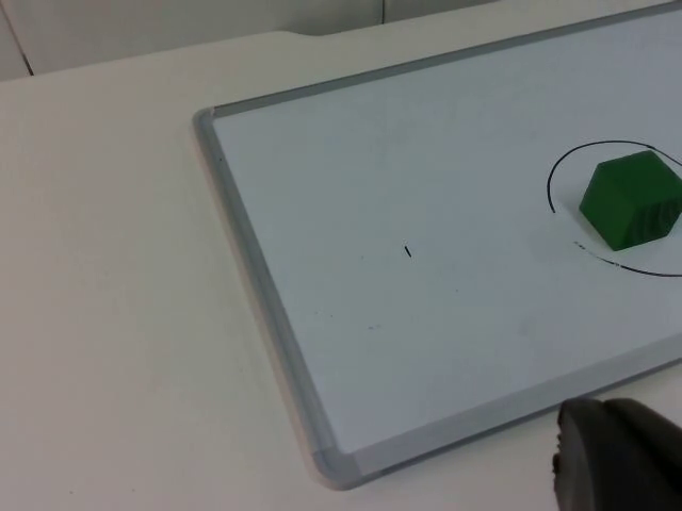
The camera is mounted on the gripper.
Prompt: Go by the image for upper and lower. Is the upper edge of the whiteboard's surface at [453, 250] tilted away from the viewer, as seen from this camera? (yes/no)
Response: Yes.

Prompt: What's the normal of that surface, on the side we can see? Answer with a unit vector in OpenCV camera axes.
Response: [-0.02, -0.66, -0.75]

